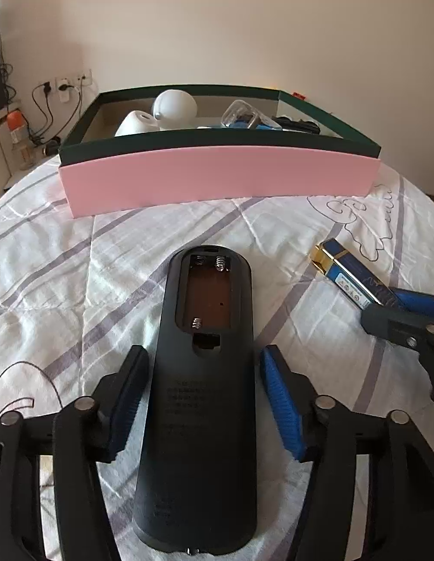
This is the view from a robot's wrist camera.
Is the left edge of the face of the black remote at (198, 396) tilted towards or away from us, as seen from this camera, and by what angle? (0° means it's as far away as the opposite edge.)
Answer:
Towards us by 1 degree.
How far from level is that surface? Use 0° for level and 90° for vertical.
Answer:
5 degrees.
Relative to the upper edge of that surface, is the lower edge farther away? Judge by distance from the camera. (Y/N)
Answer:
N
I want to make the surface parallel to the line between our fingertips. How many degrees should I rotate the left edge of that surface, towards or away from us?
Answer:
Turn it away from us by 1 degree.
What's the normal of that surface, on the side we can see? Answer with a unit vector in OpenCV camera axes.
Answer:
(0.06, -0.71, -0.71)
